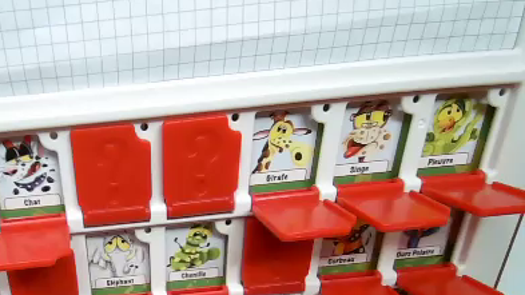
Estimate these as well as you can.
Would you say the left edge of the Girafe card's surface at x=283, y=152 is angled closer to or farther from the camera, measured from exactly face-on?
closer to the camera

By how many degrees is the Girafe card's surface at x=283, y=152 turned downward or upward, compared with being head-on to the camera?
18° downward

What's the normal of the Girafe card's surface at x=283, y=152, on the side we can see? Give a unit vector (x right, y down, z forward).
x=0.33, y=0.28, z=-0.90

